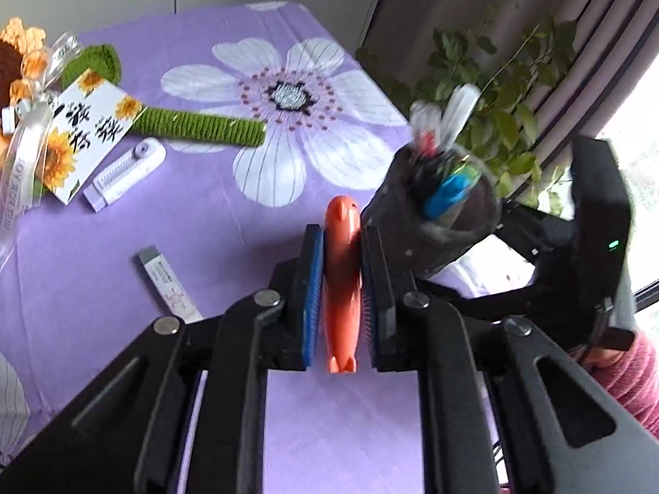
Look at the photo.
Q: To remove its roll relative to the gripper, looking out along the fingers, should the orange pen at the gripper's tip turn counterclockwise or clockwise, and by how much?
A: turn it CW by 1 degree
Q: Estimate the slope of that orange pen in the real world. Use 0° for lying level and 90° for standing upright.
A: 17 degrees
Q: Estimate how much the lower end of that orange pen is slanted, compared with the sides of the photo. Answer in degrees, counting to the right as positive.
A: 1
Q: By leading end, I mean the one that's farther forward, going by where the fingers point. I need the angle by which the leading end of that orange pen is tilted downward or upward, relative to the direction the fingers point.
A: up by 52 degrees
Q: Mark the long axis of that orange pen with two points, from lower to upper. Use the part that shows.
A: <344, 372> and <341, 195>
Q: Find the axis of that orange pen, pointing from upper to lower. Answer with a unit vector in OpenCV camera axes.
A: x=0.00, y=0.99, z=-0.11
